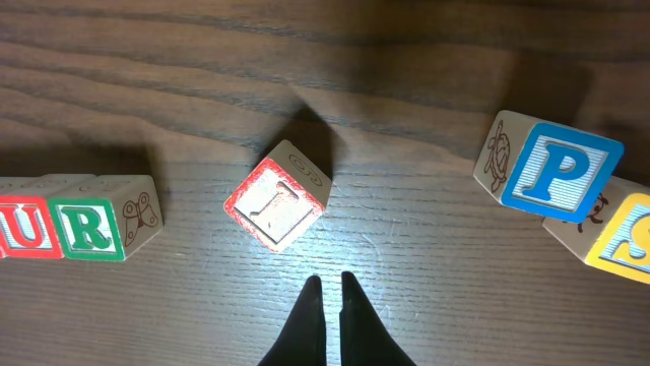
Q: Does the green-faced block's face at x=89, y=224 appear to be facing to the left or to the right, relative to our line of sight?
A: Left.
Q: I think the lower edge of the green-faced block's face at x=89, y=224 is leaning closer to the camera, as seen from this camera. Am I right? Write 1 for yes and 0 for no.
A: 0
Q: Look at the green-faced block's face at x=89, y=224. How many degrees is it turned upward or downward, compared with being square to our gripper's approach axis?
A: 7° up.
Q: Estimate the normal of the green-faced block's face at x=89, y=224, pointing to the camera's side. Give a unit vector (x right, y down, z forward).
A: [-0.12, 0.31, -0.94]
